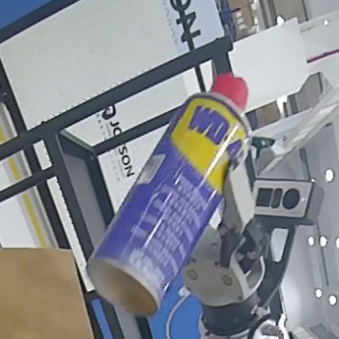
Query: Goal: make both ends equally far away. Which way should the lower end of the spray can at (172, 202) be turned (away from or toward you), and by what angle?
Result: Turn it away from me by 33 deg
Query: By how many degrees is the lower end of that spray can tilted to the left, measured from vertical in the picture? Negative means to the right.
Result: 30
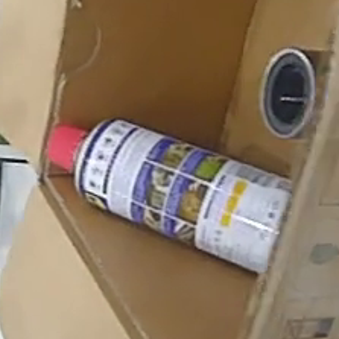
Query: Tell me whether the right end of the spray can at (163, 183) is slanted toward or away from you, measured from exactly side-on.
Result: Toward
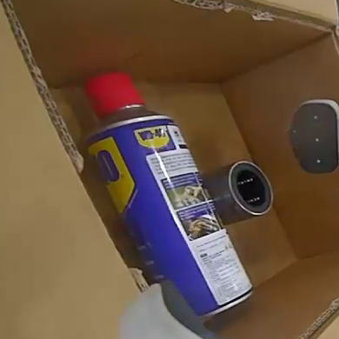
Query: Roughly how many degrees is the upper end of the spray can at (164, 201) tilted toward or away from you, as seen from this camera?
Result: Away by 6 deg
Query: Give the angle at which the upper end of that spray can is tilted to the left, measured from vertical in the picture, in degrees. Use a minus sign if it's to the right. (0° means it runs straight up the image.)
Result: 28
